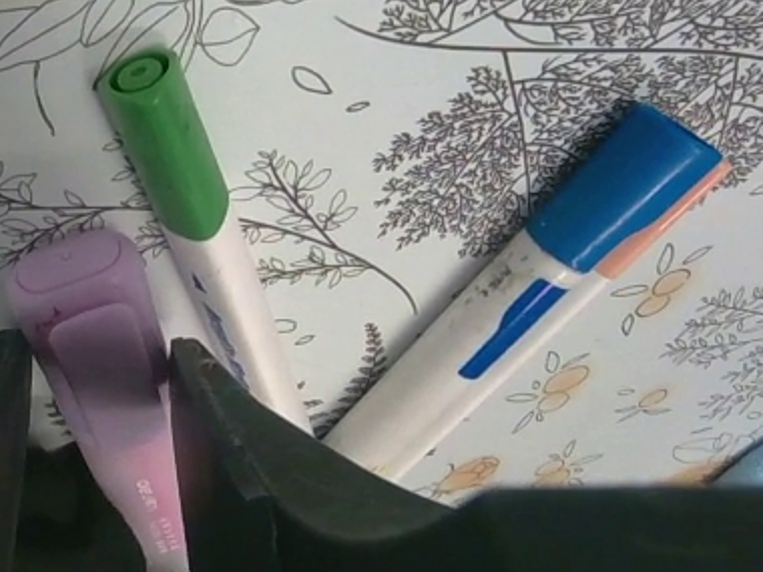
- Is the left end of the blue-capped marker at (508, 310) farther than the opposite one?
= yep
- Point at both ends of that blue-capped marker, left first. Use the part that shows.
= (350, 466) and (689, 130)
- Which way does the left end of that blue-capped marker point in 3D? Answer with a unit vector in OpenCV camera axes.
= x=-0.58, y=0.71, z=0.41
